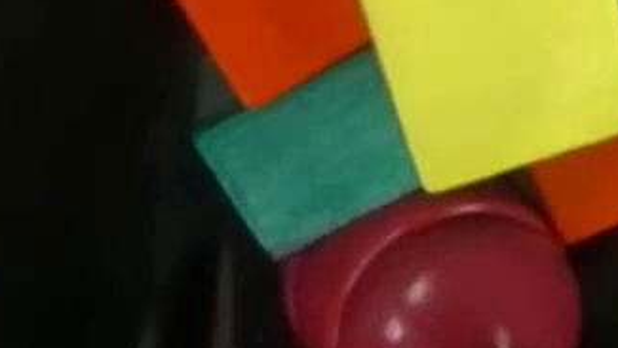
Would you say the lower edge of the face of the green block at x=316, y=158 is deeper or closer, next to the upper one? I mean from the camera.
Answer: Deeper
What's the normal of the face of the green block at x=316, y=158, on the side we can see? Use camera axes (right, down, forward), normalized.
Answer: [-0.05, 0.41, -0.91]
